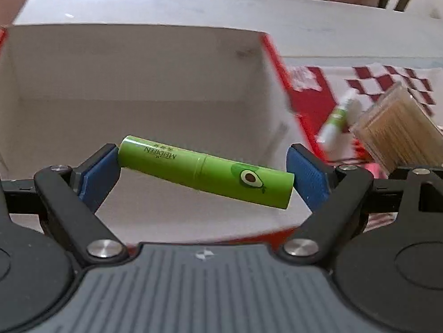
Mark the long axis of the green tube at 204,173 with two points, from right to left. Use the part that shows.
292,193 and 117,148
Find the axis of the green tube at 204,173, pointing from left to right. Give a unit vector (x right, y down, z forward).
(0.96, 0.24, -0.16)
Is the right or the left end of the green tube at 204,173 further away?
left
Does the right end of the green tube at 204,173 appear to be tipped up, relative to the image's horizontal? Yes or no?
no
